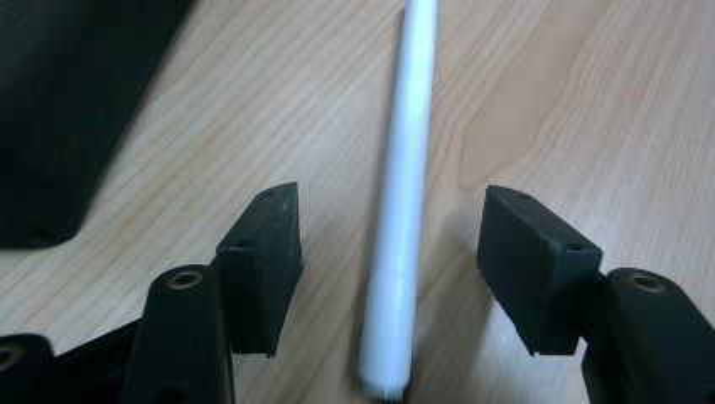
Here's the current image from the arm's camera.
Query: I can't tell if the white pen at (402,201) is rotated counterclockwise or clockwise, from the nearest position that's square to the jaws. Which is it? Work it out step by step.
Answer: Ends: upper (422,0); lower (381,398)
Axis, lower to upper (right, down, forward): (0.14, -0.91, 0.40)
Fingers: (0.00, -0.30, 0.95)
Result: clockwise
